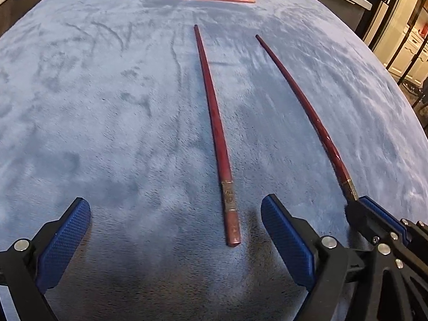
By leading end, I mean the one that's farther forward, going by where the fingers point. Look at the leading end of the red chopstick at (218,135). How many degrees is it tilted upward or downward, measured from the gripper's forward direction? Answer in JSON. {"direction": "up", "degrees": 39}
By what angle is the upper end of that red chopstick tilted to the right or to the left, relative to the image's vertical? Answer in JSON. {"direction": "left", "degrees": 10}
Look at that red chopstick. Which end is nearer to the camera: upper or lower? The lower end.
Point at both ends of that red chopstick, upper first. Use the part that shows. (195,24) and (234,246)
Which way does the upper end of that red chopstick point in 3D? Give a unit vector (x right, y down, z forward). [-0.12, -0.87, 0.47]
